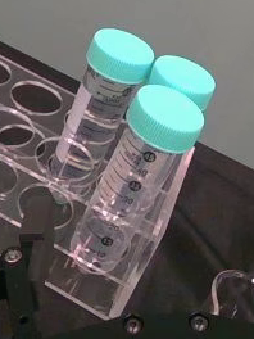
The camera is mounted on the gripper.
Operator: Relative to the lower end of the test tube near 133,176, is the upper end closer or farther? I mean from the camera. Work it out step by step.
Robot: Ends: upper 175,90; lower 87,269
Axis, lower to upper (right, down, forward): x=0.36, y=-0.73, z=-0.58
Result: closer
